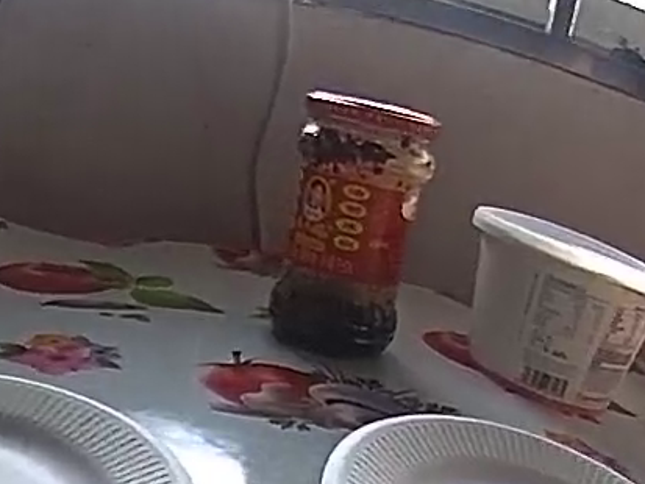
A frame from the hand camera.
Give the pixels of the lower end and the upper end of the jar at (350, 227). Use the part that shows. (324, 356) and (374, 100)
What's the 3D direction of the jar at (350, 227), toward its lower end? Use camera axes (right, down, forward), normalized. (-0.19, 0.96, 0.20)
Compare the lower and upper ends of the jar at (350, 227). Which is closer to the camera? Upper
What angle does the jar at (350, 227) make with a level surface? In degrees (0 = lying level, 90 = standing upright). 90 degrees
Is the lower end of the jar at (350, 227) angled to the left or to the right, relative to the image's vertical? Left
